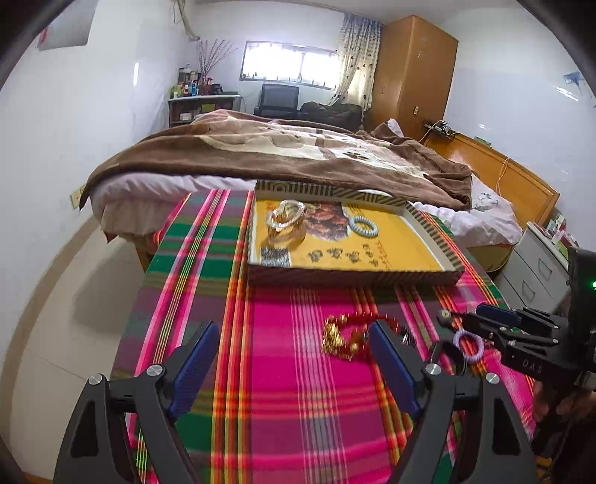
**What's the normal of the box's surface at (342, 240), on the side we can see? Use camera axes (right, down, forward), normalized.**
[0.15, -0.79, -0.59]

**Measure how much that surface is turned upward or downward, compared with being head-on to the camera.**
56 deg up.

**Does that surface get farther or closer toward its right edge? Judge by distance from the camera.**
Farther.

